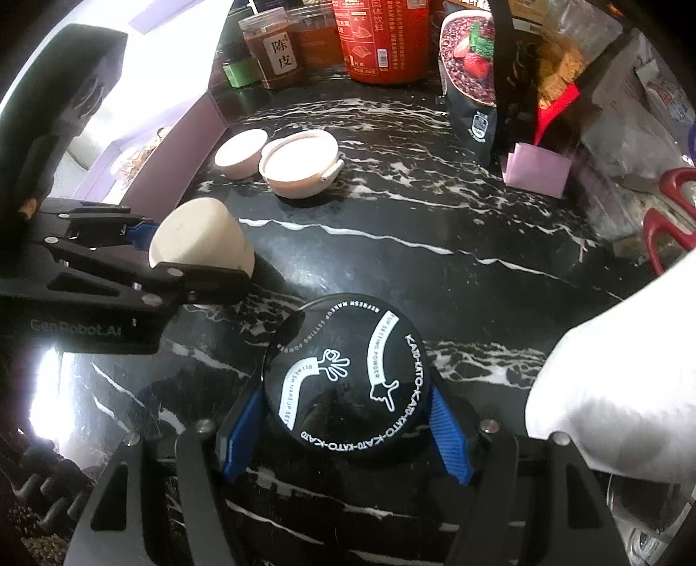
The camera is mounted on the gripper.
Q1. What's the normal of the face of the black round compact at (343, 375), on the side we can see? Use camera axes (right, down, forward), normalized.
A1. [-0.13, -0.47, -0.88]

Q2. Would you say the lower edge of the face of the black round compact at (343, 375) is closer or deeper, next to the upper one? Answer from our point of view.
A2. closer

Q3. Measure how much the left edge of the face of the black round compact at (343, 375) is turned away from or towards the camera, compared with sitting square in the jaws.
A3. 8 degrees away from the camera

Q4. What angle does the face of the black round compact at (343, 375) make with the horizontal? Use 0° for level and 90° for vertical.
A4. 4 degrees

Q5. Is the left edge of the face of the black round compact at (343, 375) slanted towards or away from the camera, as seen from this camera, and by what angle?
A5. 8 degrees away from the camera

